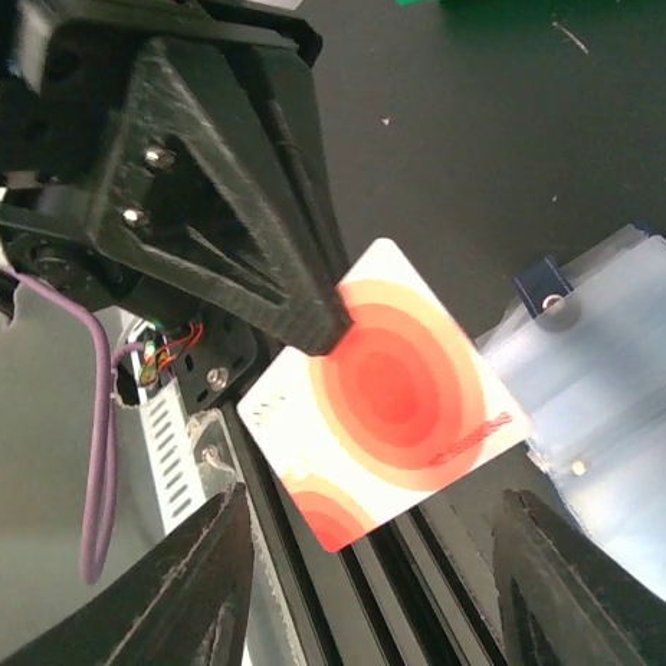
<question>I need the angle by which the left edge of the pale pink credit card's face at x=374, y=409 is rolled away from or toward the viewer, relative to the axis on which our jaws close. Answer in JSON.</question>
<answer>{"direction": "away", "degrees": 37}</answer>
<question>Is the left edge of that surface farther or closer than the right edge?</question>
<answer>Farther.</answer>
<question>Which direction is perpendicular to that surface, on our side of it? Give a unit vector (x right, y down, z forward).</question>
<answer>x=-0.65, y=0.25, z=-0.72</answer>
